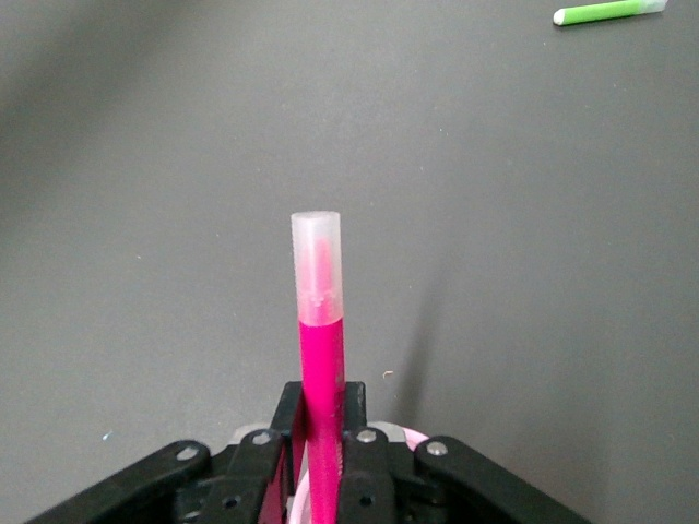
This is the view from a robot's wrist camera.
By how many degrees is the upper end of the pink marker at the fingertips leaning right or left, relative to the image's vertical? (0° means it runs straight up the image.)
2° left
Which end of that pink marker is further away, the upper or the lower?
Lower
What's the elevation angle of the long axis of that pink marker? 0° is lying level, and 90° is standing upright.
30°
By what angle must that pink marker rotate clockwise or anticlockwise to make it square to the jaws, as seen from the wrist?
Turn it 1° clockwise
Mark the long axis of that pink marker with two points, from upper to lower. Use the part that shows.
x=317, y=212 and x=329, y=523
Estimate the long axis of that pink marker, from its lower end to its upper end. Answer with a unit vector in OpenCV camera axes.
[-0.03, -1.00, -0.09]
